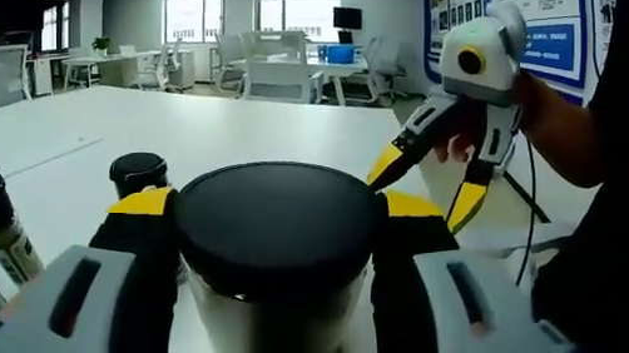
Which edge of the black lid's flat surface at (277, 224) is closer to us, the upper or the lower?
Lower
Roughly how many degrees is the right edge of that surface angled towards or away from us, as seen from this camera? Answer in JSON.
{"direction": "away", "degrees": 1}
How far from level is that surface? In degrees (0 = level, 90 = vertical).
1°
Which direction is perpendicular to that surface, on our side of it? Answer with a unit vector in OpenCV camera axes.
x=0.05, y=-0.88, z=-0.47
